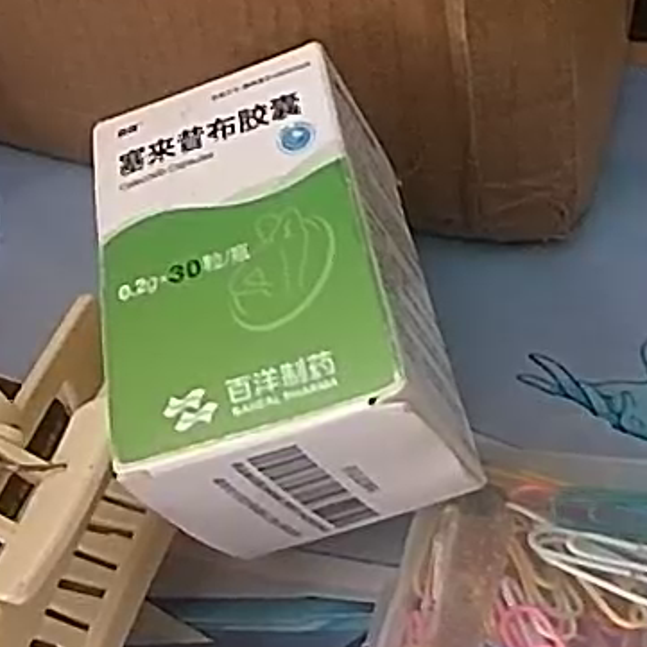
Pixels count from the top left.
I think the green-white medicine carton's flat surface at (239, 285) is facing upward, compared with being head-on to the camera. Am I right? yep
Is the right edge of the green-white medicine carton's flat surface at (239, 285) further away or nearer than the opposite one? nearer
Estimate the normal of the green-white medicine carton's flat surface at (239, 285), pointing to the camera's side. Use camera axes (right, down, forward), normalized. [-0.34, -0.45, -0.82]
